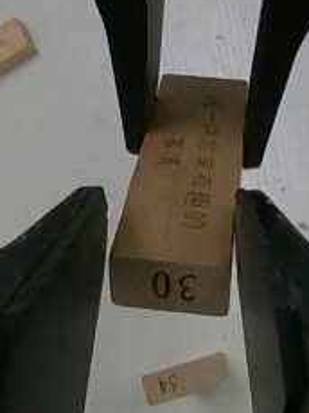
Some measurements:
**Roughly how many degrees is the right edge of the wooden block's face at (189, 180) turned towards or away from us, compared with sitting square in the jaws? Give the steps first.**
Normal (right, down, forward): [0.02, -0.76, -0.64]
Line between the fingertips: [1.00, 0.00, -0.06]
Result: away from us by 4 deg

